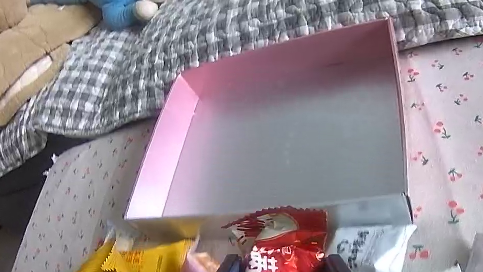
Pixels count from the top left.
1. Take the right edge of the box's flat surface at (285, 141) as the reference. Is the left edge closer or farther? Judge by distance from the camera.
Farther.
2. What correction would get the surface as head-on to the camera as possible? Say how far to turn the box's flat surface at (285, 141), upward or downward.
Turn it 40° down.
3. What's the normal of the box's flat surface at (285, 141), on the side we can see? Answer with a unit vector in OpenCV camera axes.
[-0.47, -0.60, -0.65]
